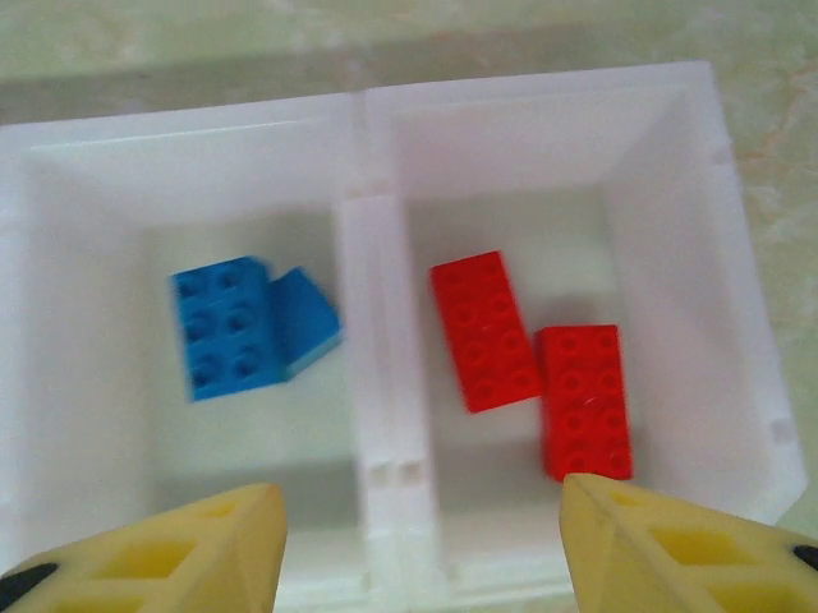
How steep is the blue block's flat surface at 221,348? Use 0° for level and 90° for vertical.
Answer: 6°
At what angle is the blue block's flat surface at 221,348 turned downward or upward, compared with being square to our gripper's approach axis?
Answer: upward by 30°
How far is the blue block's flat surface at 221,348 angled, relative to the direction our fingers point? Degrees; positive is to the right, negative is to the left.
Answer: -3
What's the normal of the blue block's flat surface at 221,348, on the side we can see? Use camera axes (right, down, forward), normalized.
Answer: [-0.06, -0.09, -0.99]
